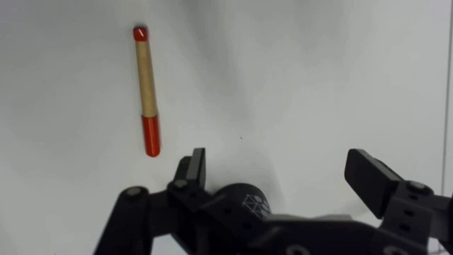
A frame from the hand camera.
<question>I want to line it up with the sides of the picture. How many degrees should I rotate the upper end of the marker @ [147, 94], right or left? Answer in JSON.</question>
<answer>{"turn": "right", "degrees": 5}</answer>
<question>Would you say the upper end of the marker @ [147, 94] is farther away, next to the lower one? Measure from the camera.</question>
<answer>no</answer>
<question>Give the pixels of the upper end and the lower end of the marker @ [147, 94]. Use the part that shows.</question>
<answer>[141, 27] and [153, 157]</answer>
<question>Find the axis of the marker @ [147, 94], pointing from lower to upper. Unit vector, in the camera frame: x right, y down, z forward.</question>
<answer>(0.02, -0.93, -0.36)</answer>
